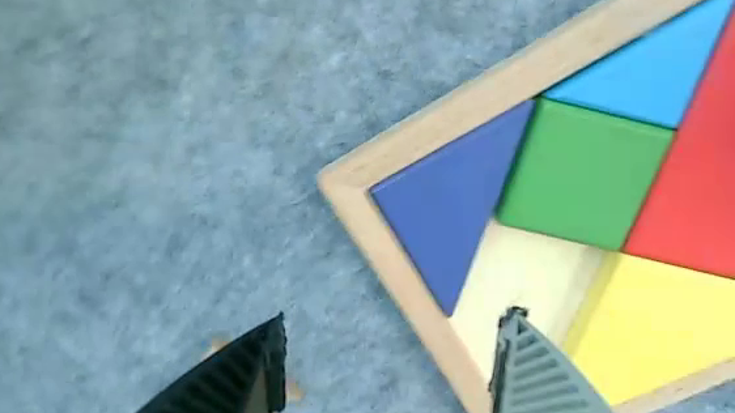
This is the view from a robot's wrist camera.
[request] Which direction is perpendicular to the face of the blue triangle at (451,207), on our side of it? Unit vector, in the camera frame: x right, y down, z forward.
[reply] x=0.04, y=0.33, z=-0.94
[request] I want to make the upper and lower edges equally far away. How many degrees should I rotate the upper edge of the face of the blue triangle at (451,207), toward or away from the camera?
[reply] Turn it 20 degrees away from the camera.
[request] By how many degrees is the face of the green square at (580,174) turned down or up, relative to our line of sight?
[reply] 18 degrees down.
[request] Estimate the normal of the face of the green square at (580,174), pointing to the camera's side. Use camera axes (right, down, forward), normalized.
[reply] x=0.02, y=0.34, z=-0.94
